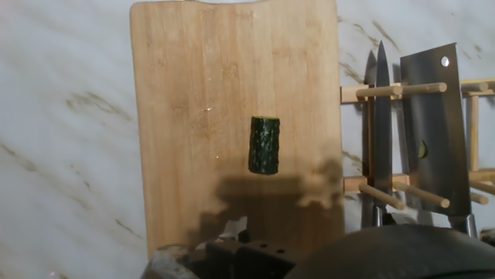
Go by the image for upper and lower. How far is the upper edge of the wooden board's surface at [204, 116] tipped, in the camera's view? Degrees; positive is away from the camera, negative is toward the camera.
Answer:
0
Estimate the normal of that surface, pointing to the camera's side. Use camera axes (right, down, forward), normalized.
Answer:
[0.07, 0.07, -1.00]
